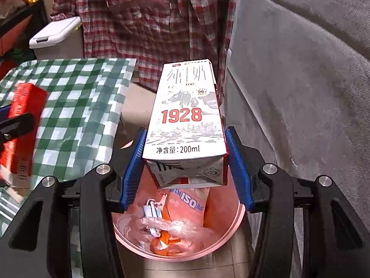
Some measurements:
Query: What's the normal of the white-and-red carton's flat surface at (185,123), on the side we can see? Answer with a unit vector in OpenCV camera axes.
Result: [-0.15, -0.56, -0.82]
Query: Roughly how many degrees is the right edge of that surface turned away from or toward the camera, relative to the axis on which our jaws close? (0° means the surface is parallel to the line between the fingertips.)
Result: toward by 9°
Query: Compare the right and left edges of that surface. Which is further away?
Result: left
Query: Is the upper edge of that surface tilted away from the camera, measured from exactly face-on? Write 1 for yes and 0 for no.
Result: 1
